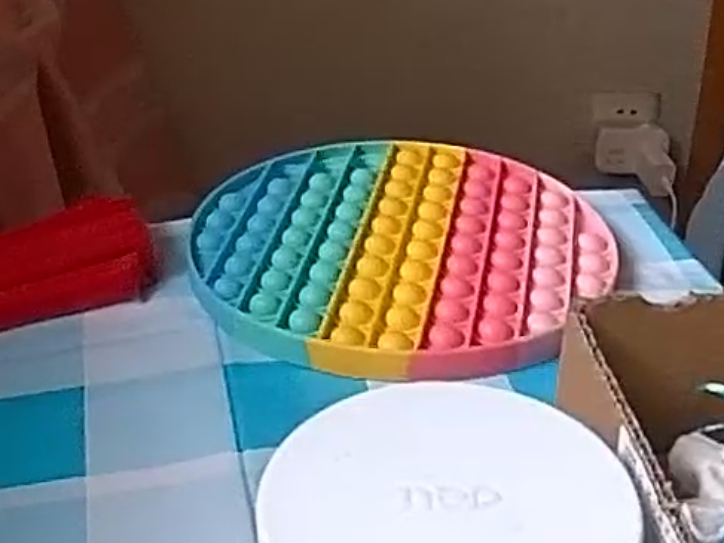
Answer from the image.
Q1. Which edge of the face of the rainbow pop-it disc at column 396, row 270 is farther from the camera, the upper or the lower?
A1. upper

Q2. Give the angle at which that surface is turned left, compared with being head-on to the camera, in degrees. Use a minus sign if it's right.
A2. -4

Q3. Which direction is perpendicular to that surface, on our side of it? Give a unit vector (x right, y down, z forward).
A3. (0.01, -0.85, -0.52)

